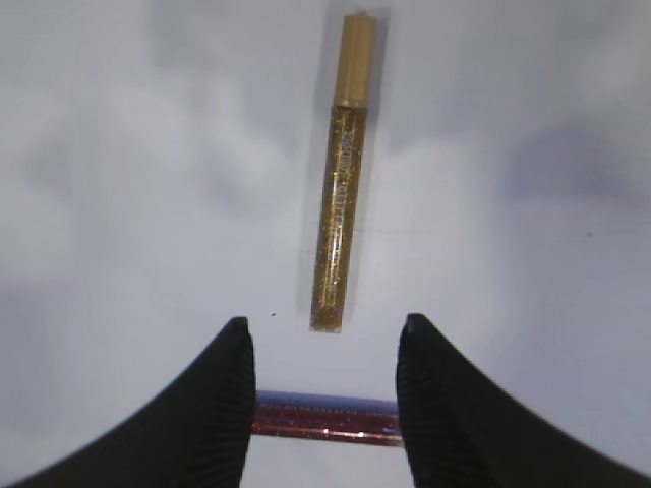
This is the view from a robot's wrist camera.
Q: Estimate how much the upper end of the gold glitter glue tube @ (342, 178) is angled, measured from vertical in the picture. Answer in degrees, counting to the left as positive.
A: -6
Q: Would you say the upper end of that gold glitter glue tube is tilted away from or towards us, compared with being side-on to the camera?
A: Towards
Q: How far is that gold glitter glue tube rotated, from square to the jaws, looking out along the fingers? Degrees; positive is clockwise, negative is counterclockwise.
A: 6
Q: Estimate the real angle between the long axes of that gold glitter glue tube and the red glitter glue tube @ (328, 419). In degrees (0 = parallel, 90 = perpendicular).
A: 87 deg
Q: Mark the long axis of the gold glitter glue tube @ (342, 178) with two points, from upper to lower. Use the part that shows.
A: (360, 14) and (325, 332)
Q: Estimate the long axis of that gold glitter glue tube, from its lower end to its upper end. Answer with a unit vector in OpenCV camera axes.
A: (0.10, -0.95, -0.30)
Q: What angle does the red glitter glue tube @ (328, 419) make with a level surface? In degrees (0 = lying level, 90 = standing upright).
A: 0 deg
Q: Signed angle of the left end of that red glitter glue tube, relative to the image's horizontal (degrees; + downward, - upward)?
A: -5
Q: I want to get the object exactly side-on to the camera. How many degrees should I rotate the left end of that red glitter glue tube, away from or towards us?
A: Turn it towards us by 2 deg
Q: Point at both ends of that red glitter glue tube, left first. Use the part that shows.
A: (254, 412) and (402, 426)
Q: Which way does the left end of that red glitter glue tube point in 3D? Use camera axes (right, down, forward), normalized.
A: (-1.00, -0.07, 0.06)
